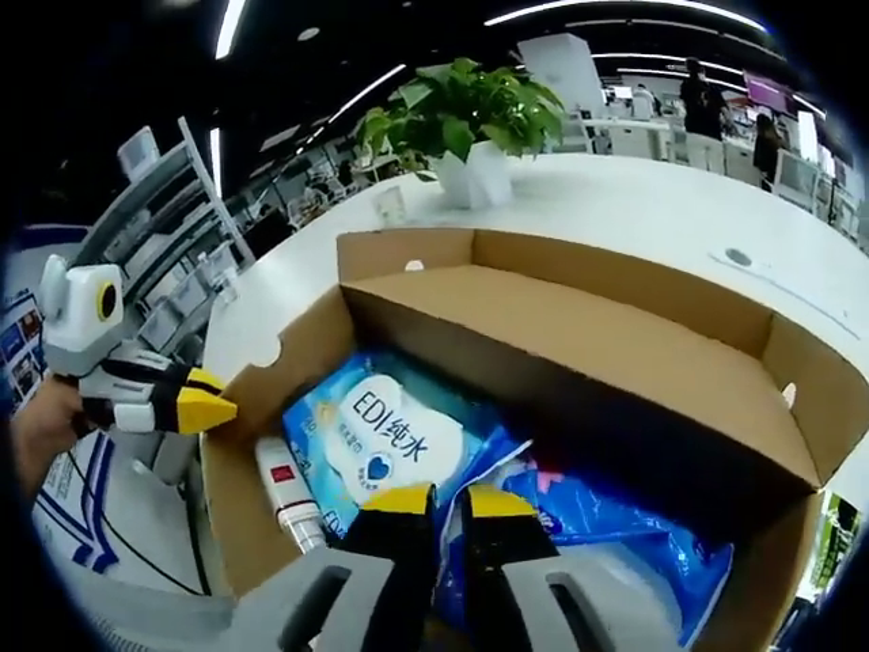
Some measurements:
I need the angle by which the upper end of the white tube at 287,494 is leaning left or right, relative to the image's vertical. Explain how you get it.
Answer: Ends: upper 265,437; lower 316,548
Result: 25 deg left
